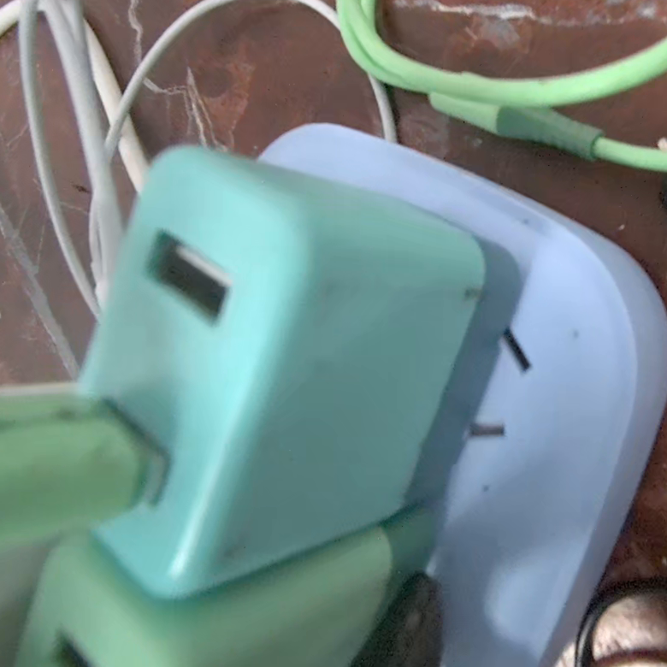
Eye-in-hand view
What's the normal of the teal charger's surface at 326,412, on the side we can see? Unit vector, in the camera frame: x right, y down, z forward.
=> x=0.64, y=0.41, z=-0.65
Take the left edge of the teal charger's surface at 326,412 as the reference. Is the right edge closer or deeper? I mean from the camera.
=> deeper
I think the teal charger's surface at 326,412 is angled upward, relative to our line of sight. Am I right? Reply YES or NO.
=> NO
